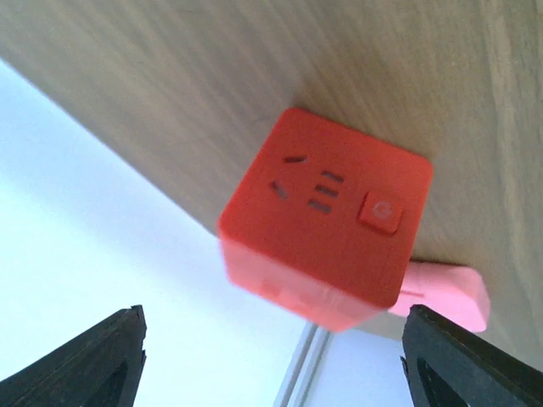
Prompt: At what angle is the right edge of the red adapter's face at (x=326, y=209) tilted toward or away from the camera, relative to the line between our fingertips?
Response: 6 degrees away from the camera.

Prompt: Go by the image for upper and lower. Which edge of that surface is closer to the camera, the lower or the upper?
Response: The lower edge.

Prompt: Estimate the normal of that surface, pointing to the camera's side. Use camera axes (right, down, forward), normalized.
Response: x=0.09, y=-0.46, z=-0.88

